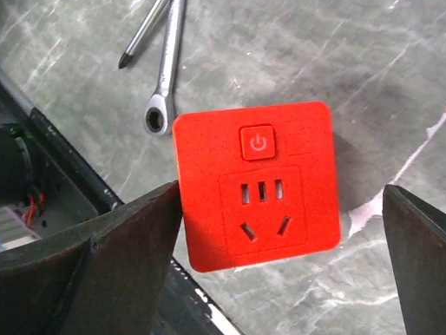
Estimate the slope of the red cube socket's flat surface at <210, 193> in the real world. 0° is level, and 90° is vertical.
40 degrees
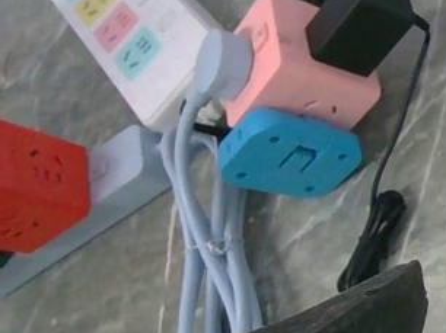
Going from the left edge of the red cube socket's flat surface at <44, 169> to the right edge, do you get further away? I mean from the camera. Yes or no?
yes
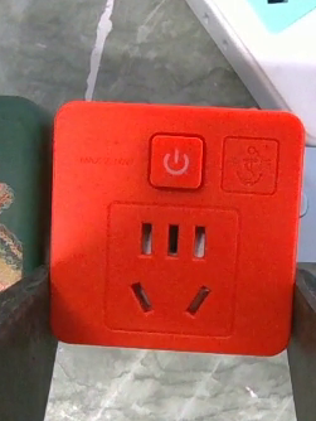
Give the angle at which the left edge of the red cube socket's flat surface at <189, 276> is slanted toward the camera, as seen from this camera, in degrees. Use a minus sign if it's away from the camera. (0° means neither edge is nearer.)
-4
